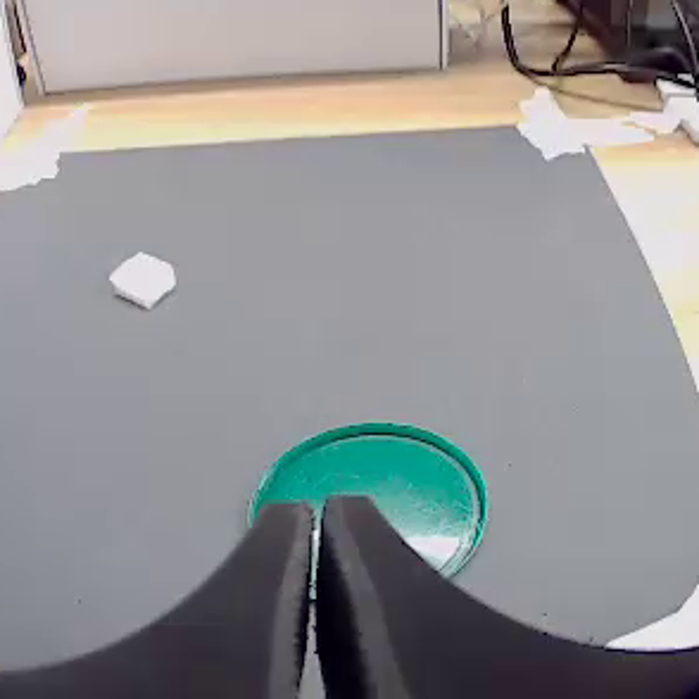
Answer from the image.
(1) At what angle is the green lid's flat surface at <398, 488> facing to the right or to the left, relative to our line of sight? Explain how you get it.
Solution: Normal (right, down, forward): x=-0.07, y=-0.62, z=-0.78
Result: left by 1°
